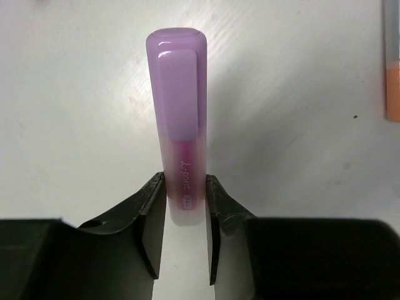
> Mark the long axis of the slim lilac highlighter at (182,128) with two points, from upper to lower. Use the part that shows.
(175,28) and (188,222)
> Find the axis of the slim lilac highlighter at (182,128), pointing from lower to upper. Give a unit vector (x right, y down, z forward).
(-0.01, -0.80, -0.60)
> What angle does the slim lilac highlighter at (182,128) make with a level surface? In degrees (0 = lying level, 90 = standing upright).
23°
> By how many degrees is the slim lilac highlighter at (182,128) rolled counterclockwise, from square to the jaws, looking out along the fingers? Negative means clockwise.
1
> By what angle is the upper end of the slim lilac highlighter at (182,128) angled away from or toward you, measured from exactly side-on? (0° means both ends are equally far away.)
Toward by 38°
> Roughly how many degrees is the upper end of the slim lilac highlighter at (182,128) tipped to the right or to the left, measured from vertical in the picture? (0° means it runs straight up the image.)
Left by 4°
